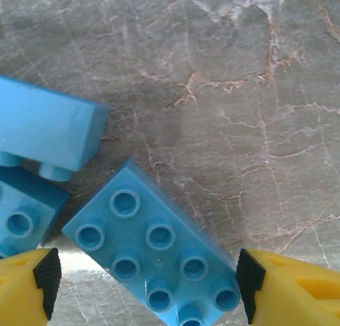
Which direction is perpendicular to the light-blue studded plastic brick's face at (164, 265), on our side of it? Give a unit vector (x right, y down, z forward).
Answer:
[0.11, 0.19, -0.98]
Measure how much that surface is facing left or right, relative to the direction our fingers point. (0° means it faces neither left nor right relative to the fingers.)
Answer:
right by 2 degrees
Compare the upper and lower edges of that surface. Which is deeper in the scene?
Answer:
the lower edge
